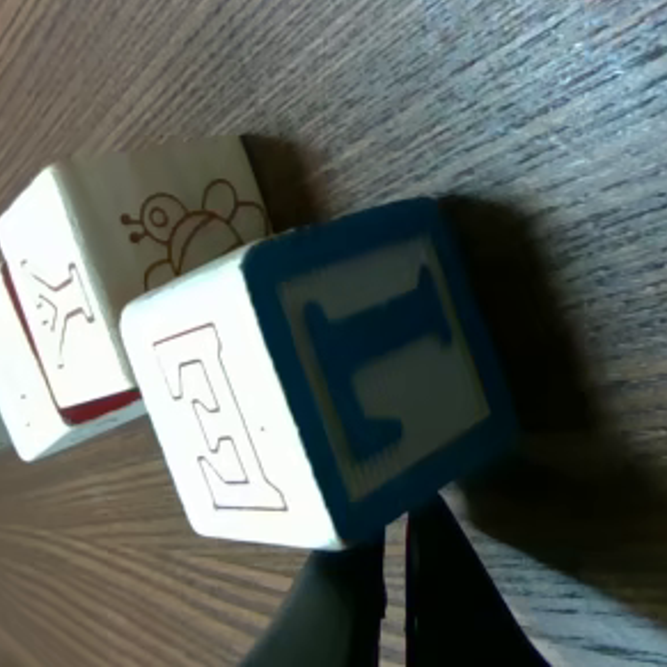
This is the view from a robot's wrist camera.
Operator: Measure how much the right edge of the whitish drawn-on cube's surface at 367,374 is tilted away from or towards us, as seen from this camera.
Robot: away by 35°
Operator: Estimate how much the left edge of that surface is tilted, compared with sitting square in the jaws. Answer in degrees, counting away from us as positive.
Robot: -37
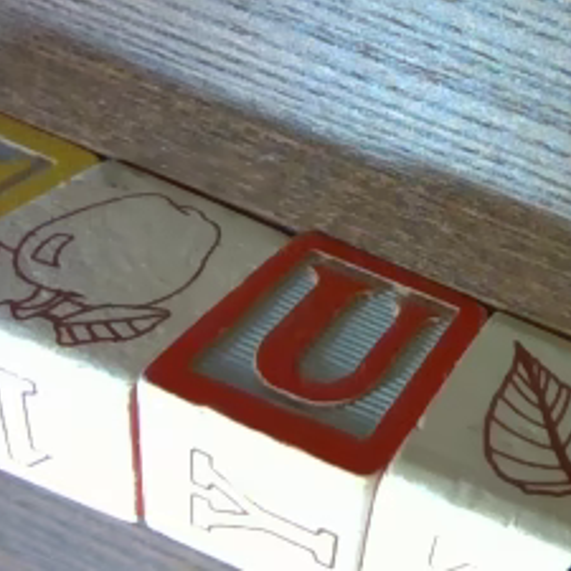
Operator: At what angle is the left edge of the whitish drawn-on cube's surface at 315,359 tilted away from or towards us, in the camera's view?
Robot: towards by 2°
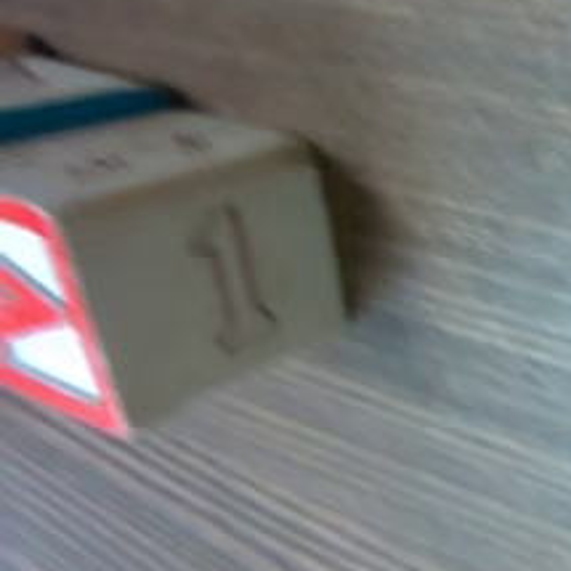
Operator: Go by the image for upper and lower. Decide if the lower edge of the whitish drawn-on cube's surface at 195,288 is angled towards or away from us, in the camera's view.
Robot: away
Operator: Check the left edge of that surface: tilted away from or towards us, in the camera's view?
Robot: towards
